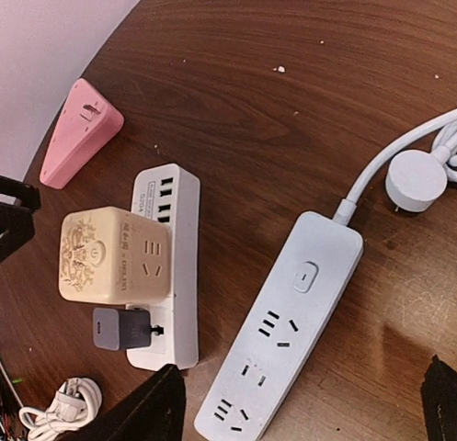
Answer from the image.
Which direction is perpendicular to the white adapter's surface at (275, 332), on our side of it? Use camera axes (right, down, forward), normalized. (-0.47, -0.25, -0.85)
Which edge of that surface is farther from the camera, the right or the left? Left.
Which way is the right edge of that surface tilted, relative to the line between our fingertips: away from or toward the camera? Toward.
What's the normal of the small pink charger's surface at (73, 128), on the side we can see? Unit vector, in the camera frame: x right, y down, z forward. (-0.46, -0.23, -0.86)
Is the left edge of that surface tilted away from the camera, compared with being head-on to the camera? Yes.
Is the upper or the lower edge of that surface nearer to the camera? Lower.
